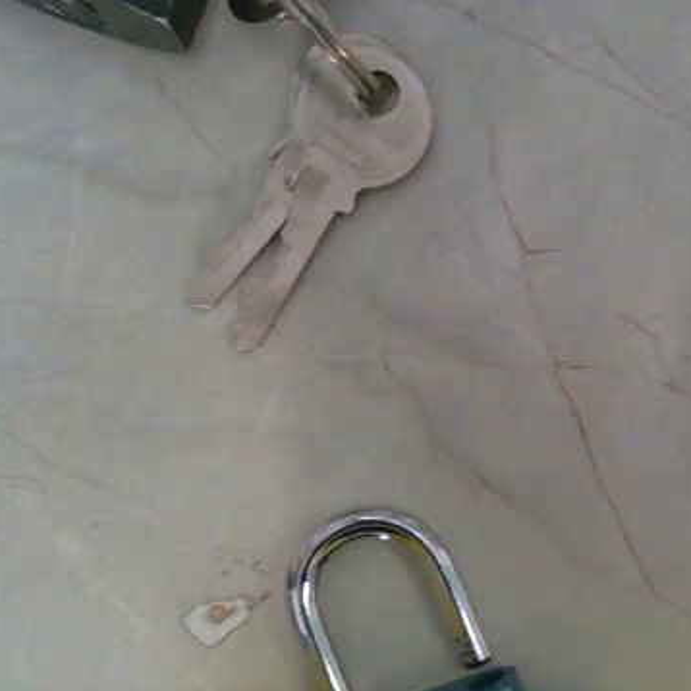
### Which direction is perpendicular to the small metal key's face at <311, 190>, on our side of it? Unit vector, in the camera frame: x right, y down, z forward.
x=-0.19, y=-0.10, z=-0.98

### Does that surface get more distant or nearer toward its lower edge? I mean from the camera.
nearer

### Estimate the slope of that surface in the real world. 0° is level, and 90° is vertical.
3 degrees

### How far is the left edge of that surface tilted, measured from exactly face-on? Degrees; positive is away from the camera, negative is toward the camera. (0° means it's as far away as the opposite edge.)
14

